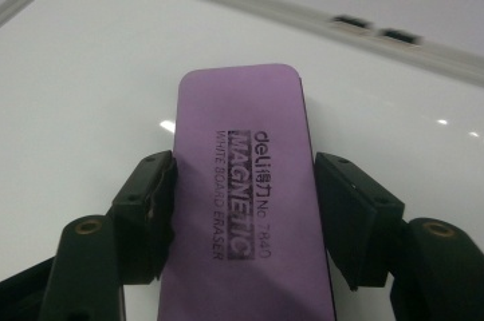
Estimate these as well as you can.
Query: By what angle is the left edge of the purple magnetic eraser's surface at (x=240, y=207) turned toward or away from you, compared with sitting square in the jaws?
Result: away by 8 degrees
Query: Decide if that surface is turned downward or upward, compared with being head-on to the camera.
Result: up
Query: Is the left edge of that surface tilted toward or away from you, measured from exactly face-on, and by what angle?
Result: away by 2 degrees
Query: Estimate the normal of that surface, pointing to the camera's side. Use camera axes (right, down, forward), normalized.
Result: x=-0.04, y=-0.39, z=-0.92
